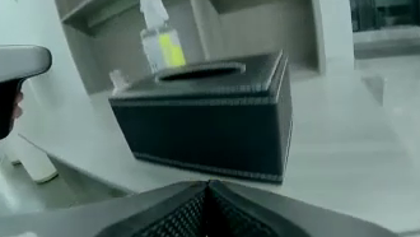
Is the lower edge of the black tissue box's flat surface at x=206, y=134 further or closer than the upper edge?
further

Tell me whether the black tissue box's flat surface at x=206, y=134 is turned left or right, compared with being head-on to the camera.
left

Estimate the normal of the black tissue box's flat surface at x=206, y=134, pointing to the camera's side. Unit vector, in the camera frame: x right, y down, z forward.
x=-0.42, y=0.47, z=-0.77

